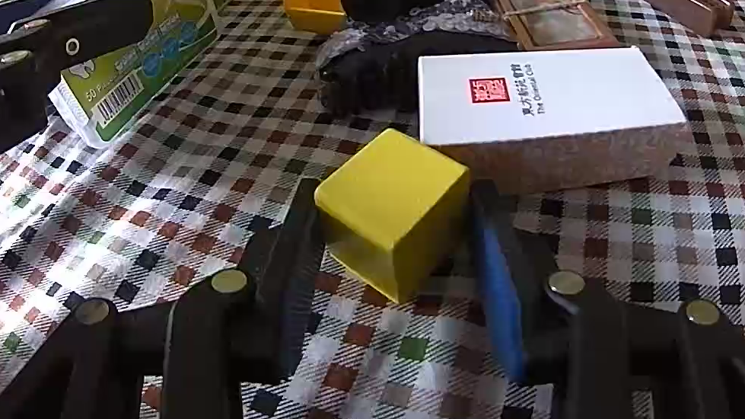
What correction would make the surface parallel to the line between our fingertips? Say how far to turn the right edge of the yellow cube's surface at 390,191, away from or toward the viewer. turn it away from the viewer by 4°
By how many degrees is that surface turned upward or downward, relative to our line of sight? up by 36°
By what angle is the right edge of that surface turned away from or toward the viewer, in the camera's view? toward by 4°
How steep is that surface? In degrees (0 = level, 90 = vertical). 4°
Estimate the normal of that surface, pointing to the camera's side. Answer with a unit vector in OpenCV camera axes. x=-0.09, y=-0.56, z=-0.83
